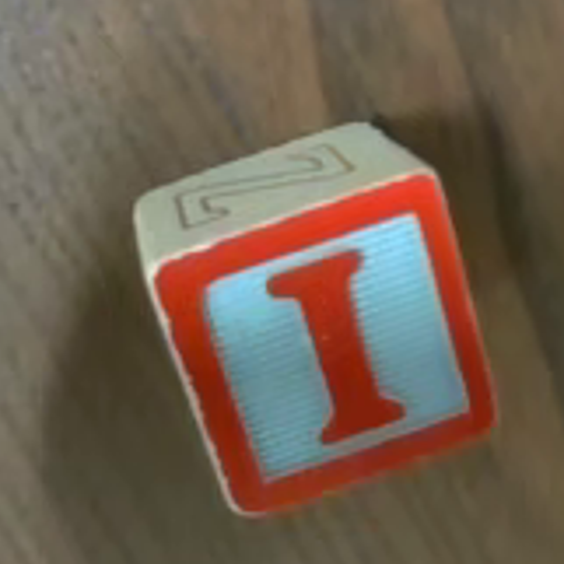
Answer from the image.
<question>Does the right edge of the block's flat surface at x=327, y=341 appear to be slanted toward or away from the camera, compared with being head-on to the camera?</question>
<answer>away from the camera</answer>
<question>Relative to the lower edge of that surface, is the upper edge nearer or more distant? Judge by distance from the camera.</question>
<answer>nearer</answer>
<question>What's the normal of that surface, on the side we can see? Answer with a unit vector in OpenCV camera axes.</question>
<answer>(0.15, 0.24, -0.96)</answer>
